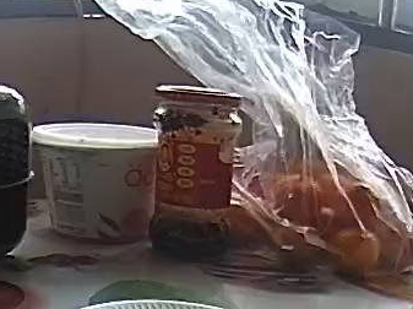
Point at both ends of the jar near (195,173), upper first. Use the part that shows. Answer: (198,87) and (190,259)
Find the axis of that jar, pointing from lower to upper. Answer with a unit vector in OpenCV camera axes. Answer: x=0.07, y=-0.99, z=-0.15
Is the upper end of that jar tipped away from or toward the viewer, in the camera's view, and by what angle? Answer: 10 degrees toward the viewer
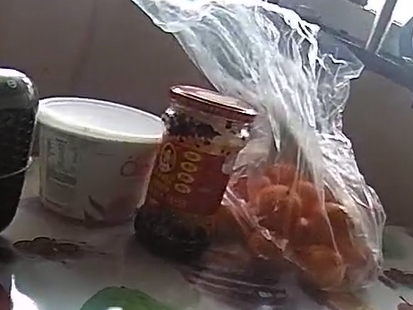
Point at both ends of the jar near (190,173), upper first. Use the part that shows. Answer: (219,93) and (162,254)
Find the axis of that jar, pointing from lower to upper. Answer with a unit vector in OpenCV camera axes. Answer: x=0.32, y=-0.91, z=-0.25
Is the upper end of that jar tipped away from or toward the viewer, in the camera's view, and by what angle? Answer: 17 degrees toward the viewer
